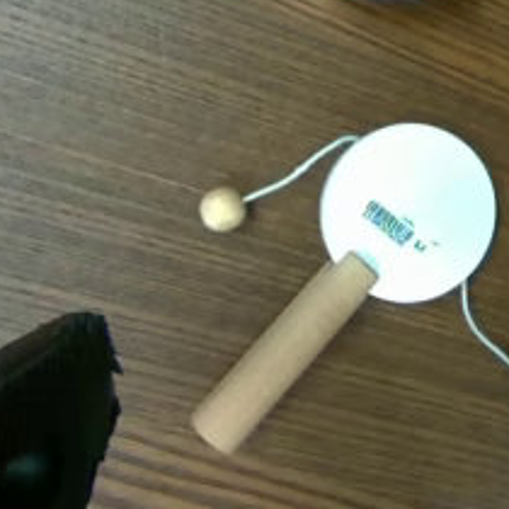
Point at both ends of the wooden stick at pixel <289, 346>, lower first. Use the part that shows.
<208, 441> and <362, 260>
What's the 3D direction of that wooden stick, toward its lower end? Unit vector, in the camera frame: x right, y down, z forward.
[-0.66, 0.75, 0.05]
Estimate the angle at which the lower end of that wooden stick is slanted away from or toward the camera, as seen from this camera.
6 degrees away from the camera
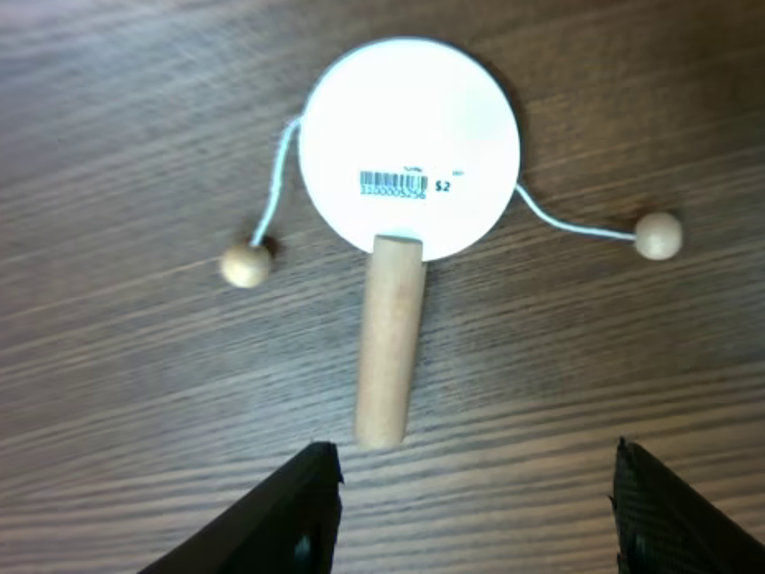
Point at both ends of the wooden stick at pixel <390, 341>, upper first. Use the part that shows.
<402, 239> and <377, 448>
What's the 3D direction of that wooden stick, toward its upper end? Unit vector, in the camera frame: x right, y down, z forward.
[0.10, -0.94, -0.34]
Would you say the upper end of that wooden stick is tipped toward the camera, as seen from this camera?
yes
